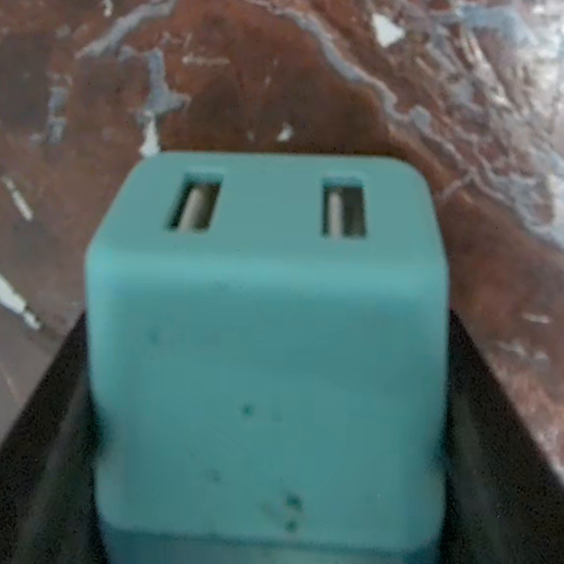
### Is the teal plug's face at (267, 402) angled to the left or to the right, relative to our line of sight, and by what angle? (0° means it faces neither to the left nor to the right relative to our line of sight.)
6° left.

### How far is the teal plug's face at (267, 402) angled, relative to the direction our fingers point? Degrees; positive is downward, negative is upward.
-20

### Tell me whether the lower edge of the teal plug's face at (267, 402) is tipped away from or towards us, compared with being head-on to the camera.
Away.

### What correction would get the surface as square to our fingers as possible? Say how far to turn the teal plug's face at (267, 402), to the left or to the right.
Turn it 5° right.

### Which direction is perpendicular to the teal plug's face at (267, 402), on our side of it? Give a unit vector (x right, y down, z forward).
[-0.06, 0.50, -0.86]

